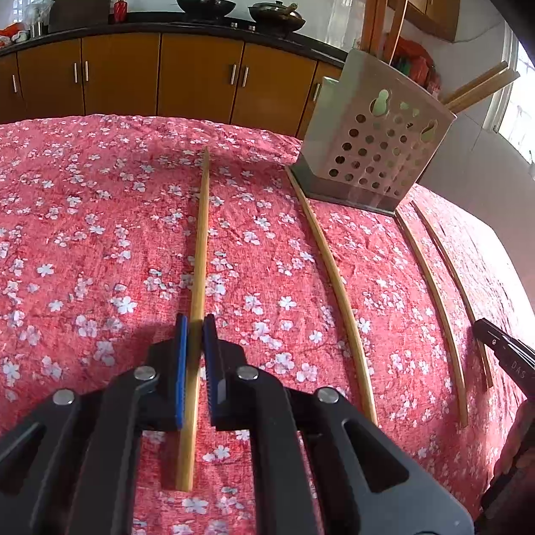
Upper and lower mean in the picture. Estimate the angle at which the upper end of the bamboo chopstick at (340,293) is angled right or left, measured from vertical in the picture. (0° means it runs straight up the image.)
left by 18 degrees
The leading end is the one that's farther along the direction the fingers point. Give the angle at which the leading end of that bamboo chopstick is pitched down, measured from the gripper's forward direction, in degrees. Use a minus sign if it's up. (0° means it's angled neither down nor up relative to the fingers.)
-36
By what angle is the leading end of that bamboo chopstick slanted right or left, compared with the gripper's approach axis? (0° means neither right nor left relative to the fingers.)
left by 1 degree
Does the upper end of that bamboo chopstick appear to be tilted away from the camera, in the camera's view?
yep
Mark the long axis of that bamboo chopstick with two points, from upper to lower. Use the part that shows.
(285,166) and (371,426)
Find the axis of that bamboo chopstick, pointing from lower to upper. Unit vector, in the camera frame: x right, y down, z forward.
[-0.18, -0.80, 0.57]
